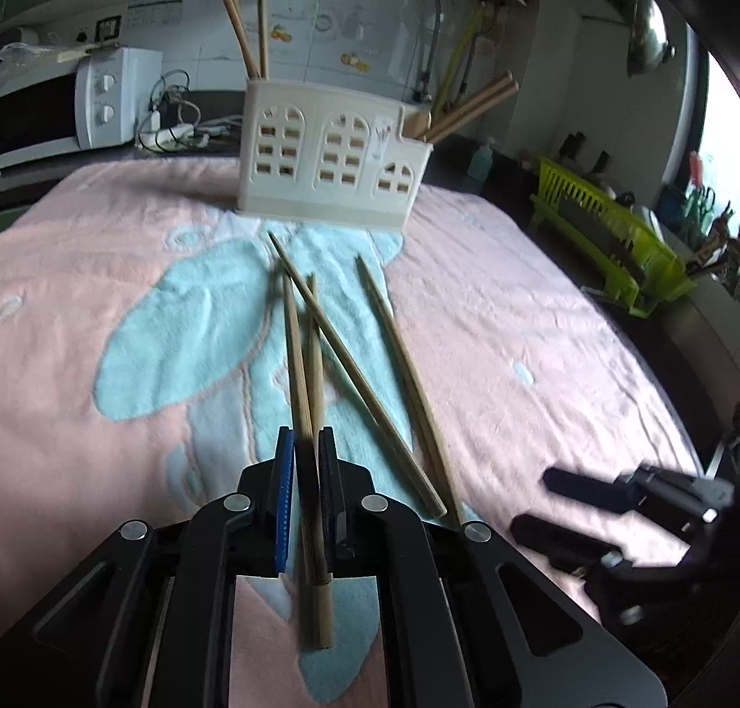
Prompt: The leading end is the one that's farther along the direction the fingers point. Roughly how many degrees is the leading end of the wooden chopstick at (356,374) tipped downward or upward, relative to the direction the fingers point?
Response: upward by 36 degrees

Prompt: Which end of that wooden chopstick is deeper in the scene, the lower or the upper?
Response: the upper end

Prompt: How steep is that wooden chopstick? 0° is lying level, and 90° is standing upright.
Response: 2 degrees

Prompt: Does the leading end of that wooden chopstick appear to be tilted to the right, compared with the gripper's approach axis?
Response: no

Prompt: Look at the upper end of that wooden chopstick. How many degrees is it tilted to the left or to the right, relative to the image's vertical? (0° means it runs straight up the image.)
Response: to the left by 31 degrees

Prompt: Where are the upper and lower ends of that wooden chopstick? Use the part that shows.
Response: (267,233) and (440,517)

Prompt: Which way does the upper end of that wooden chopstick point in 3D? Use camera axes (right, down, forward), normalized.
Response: [-0.49, -0.73, 0.48]

